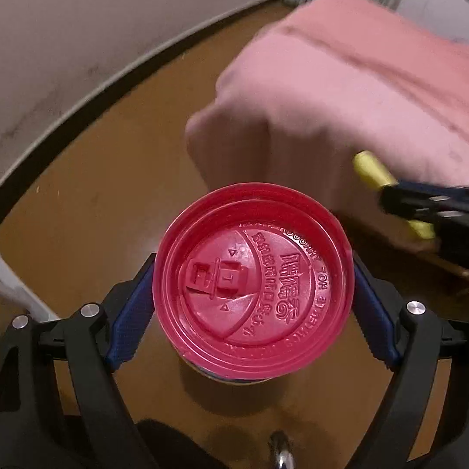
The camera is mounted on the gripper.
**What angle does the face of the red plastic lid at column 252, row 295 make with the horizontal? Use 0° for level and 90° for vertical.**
14°

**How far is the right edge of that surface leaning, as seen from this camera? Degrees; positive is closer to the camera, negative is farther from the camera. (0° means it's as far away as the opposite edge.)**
1

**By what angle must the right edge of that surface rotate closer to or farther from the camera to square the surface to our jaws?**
turn it 3° farther from the camera

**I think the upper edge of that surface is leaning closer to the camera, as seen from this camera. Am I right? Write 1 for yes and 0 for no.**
0

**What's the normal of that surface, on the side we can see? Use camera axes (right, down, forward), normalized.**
[-0.08, -0.45, -0.89]

